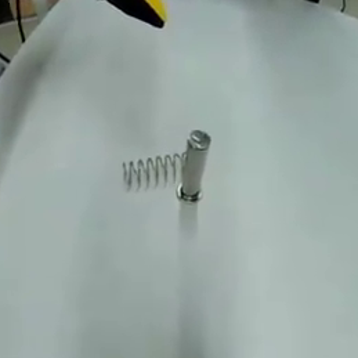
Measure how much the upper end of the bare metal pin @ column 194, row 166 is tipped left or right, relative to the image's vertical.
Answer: Right by 10 degrees.
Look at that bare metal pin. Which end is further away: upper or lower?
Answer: Lower.
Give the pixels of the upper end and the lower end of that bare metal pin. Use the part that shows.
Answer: column 200, row 130 and column 187, row 201
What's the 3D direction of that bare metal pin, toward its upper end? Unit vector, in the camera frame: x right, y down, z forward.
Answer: [0.05, -0.53, -0.84]
